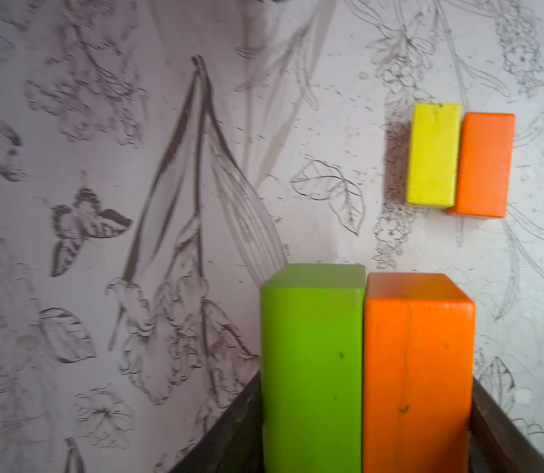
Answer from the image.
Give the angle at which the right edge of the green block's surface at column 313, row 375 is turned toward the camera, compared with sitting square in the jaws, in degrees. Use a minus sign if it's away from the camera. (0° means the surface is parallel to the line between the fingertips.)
5
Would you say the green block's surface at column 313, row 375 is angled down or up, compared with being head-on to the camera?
down
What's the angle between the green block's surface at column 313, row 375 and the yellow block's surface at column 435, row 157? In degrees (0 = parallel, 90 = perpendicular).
4°
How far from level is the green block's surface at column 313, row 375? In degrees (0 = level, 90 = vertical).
5°
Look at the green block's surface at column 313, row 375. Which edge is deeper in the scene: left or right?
left
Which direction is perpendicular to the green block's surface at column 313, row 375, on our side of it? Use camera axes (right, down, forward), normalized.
(-0.41, 0.10, -0.91)
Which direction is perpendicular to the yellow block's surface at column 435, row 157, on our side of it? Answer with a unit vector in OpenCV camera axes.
(-0.43, 0.03, -0.90)
